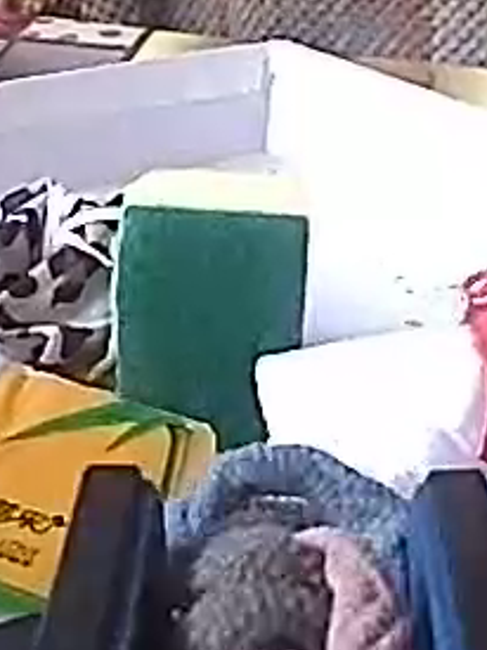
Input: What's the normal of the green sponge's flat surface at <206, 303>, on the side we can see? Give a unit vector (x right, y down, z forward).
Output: [-0.11, 0.34, -0.94]
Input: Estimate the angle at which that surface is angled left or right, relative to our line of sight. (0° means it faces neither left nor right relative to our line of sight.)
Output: left by 8°
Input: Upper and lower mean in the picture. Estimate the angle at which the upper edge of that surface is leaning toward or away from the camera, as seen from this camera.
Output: toward by 19°
